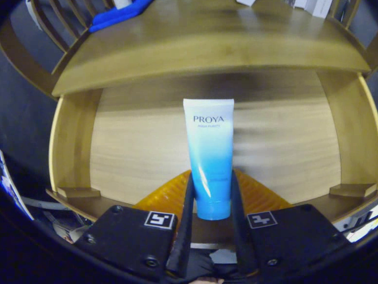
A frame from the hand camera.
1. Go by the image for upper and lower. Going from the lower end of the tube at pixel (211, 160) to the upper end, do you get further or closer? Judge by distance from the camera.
Closer
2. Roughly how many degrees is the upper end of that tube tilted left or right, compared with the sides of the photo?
Left by 2°
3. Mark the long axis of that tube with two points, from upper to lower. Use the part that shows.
(209, 98) and (214, 220)
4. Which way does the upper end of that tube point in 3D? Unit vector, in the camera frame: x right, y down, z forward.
(-0.05, -0.97, -0.26)
